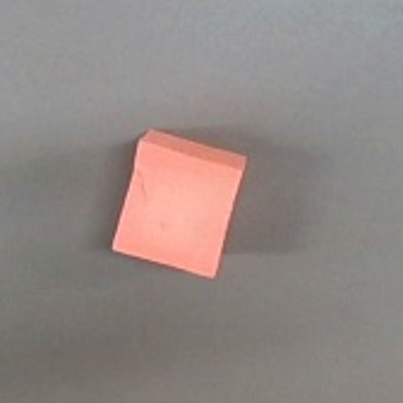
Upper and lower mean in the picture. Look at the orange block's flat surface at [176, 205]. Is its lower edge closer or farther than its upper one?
farther
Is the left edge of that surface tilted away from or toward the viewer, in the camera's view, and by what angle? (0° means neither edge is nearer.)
8° away
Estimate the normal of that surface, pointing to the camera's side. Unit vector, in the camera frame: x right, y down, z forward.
x=-0.11, y=0.17, z=-0.98
